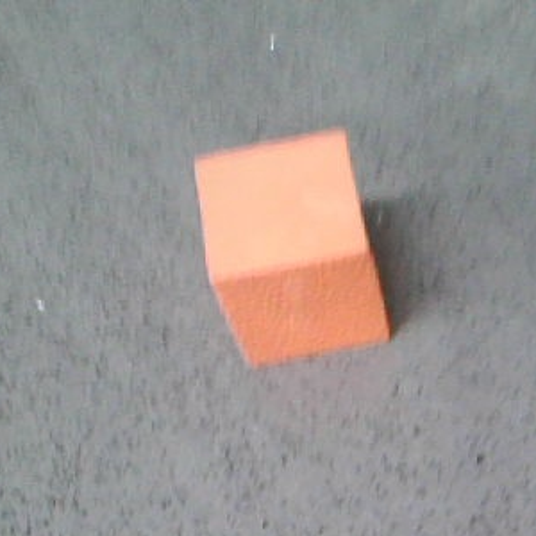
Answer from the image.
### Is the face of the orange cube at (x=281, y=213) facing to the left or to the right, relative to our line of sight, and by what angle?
left by 15°

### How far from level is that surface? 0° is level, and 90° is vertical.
0°

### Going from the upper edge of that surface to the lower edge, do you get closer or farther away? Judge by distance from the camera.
closer

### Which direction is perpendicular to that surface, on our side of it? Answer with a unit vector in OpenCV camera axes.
(-0.20, -0.63, -0.75)

